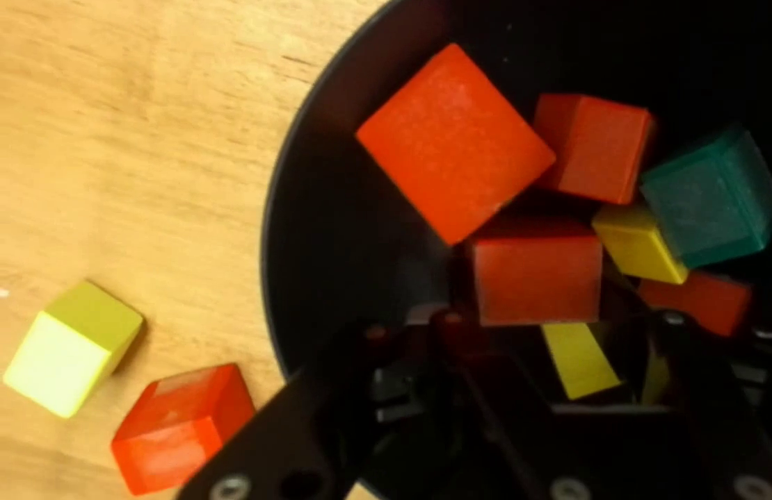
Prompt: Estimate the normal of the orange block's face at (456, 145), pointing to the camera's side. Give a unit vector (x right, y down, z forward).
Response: (-0.22, 0.07, -0.97)

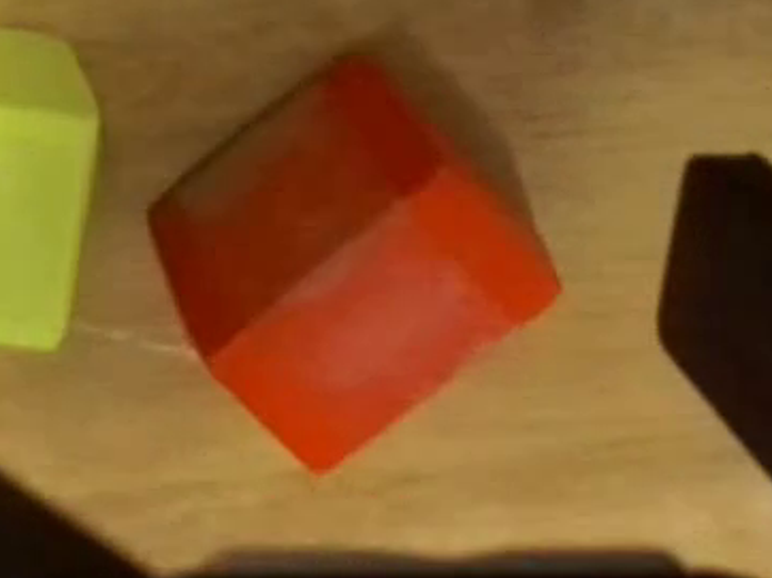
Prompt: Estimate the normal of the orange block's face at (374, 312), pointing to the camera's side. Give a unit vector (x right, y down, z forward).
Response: (0.20, 0.45, -0.87)

